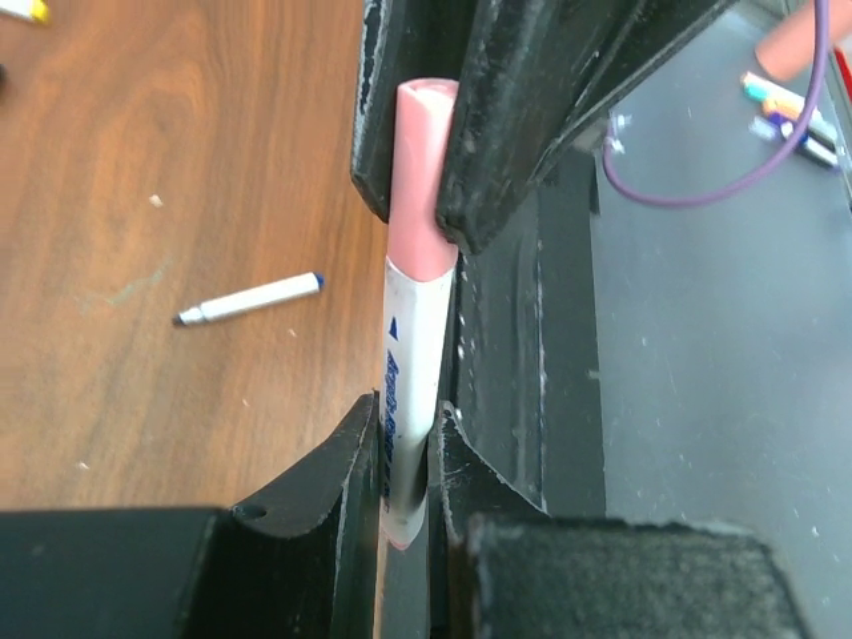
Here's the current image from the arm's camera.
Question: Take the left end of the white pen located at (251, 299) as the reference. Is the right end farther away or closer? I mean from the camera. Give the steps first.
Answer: Ends: right (323, 279); left (173, 321)
Axis, left to right (right, down, forward): (0.83, -0.29, 0.47)
Result: Farther away.

